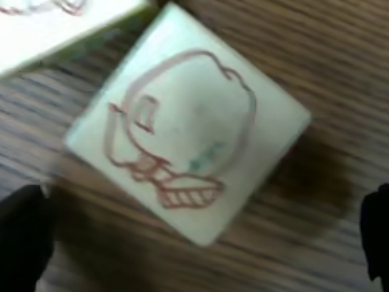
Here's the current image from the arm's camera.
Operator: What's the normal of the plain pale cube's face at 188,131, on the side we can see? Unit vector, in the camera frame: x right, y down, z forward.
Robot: [-0.02, 0.27, -0.96]
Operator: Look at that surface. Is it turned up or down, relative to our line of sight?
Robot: Down
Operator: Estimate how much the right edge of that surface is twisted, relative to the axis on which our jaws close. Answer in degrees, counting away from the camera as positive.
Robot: 1
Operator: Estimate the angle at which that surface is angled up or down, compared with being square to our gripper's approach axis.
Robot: Up by 22 degrees
